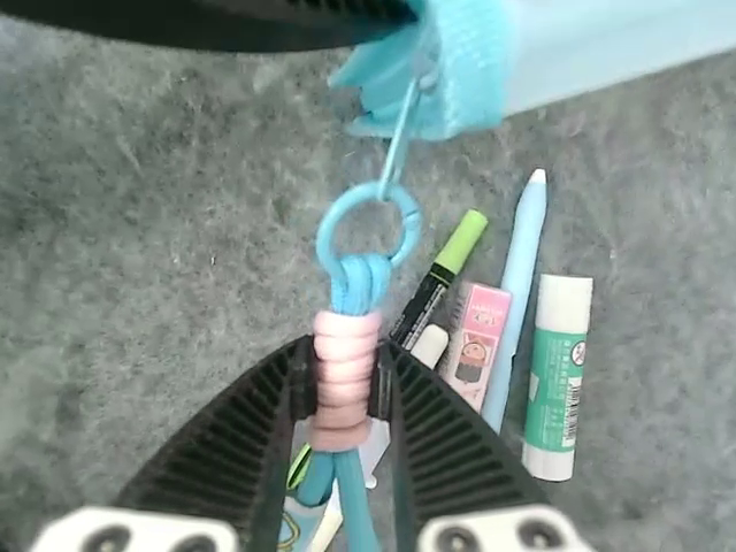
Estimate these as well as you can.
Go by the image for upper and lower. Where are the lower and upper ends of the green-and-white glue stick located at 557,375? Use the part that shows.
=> 546,480 and 567,276
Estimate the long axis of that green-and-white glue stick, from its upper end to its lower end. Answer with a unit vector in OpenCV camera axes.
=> x=-0.08, y=0.99, z=0.06
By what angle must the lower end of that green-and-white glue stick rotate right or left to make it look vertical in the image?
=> turn it right by 6°
